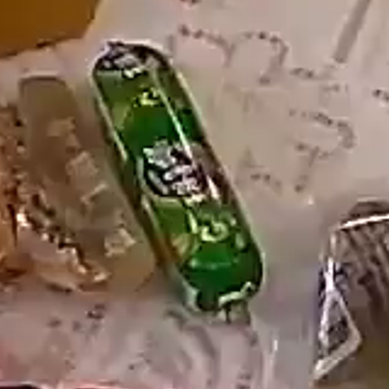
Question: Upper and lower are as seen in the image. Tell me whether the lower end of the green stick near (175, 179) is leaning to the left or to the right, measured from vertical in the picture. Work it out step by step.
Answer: Ends: lower (234, 317); upper (114, 43)
Result: to the right

